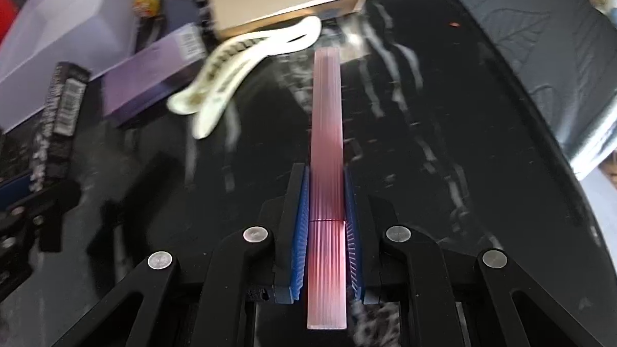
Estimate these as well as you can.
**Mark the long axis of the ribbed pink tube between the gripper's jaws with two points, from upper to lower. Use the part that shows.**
(327, 47) and (326, 330)

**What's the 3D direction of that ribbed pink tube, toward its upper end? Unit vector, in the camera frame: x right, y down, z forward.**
[0.04, -0.88, 0.48]

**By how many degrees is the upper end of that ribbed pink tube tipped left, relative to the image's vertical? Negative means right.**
0

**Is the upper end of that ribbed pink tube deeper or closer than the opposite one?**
deeper

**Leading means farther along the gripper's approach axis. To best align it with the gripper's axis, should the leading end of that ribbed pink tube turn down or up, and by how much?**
turn it down by 31 degrees

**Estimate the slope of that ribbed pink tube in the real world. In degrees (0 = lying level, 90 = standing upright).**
7 degrees

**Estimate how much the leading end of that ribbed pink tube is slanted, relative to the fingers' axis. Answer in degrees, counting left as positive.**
0

